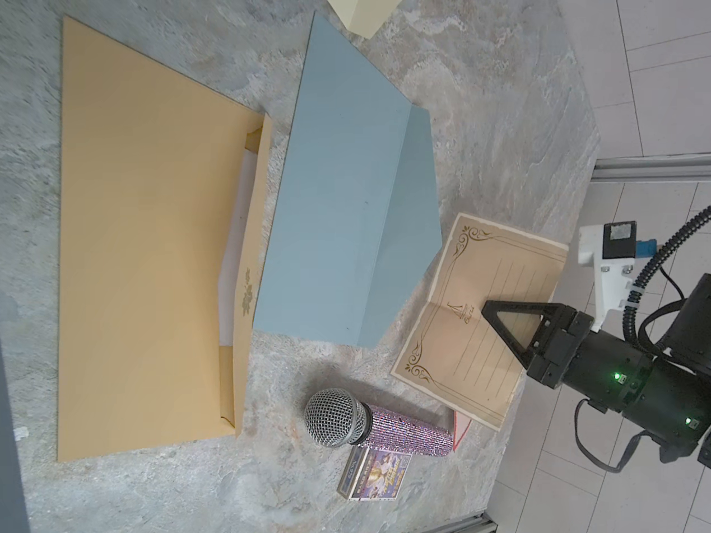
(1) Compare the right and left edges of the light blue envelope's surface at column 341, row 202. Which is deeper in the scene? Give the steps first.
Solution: Normal (right, down, forward): (0.62, 0.12, -0.77)
Result: Right
